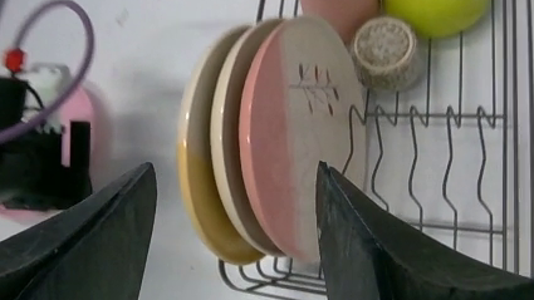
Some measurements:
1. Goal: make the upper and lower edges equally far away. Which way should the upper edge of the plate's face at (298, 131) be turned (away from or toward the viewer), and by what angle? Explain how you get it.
Normal (right, down, forward): (0.83, -0.02, -0.56)
Result: turn it toward the viewer by 5°
